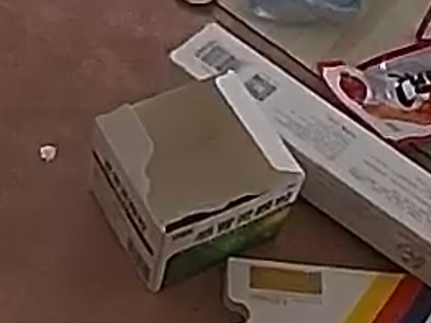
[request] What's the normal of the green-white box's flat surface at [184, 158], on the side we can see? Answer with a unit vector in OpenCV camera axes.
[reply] [0.08, -0.46, -0.88]
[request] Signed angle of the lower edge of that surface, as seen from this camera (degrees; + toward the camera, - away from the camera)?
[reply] 28
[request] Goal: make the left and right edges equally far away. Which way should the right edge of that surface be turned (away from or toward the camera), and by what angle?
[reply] Turn it toward the camera by 4°.
